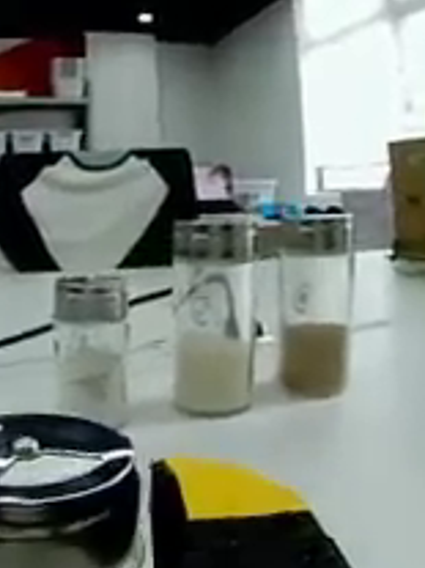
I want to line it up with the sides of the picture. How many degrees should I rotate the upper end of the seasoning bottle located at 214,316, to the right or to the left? 0°.
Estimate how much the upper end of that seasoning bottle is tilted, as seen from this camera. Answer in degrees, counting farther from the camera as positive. -13
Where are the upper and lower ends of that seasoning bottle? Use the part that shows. 212,217 and 213,415
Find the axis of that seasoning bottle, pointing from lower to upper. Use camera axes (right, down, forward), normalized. x=-0.02, y=-0.99, z=-0.16
